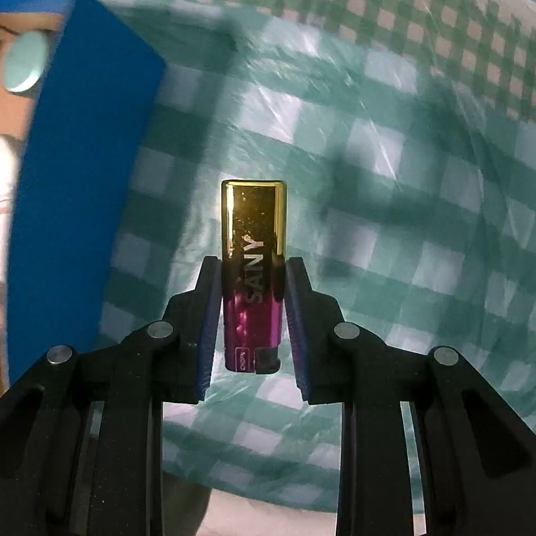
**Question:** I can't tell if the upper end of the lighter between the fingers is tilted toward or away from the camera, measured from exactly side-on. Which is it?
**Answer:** toward

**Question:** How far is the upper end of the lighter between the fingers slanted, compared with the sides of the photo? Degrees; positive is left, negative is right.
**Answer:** 0

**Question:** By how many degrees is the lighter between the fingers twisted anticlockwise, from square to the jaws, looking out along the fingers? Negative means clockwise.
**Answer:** 1

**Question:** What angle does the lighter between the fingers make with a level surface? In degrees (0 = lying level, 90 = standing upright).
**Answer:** 3°

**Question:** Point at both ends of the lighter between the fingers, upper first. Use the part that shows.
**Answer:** <251, 179> and <252, 374>

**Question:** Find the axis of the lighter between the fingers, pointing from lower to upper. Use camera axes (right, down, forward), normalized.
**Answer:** [0.00, -0.95, -0.31]

